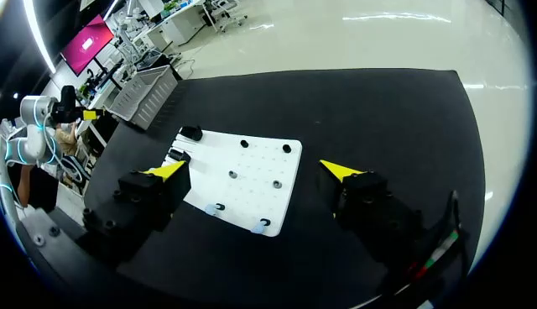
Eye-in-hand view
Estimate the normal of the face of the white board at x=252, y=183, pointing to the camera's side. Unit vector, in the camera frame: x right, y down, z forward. x=-0.32, y=-0.40, z=-0.86
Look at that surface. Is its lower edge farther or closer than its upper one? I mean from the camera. Closer
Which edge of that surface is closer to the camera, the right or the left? The right edge
